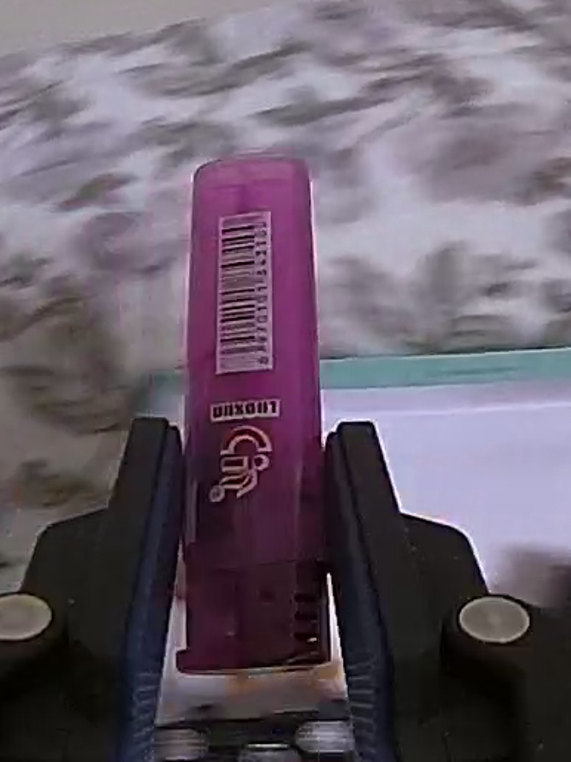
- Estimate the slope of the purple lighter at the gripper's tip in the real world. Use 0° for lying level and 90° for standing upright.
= 9 deg.
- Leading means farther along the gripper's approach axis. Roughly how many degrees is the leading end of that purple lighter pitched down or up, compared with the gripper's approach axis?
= 42 deg up.
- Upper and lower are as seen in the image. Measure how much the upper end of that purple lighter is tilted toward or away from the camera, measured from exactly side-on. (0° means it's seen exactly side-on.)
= 22 deg away from the camera.
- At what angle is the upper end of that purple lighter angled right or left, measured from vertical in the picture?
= 1 deg right.
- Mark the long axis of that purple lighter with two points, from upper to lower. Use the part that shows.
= column 260, row 157 and column 252, row 674
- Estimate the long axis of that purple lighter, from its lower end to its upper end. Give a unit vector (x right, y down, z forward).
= x=0.00, y=-0.92, z=0.38
